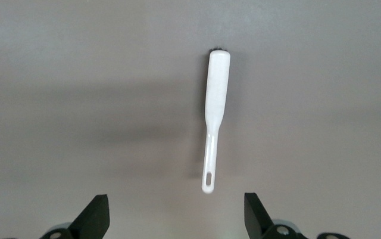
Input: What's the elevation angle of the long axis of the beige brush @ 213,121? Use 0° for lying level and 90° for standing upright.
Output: 3 degrees
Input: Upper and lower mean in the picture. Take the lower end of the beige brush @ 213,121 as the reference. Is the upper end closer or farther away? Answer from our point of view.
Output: closer
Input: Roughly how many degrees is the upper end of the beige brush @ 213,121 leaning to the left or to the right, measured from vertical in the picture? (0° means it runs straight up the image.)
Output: to the right by 5 degrees
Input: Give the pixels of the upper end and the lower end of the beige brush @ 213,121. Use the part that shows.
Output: 219,49 and 206,193
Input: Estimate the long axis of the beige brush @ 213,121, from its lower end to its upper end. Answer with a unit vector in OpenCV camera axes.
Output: (0.06, -0.96, -0.26)
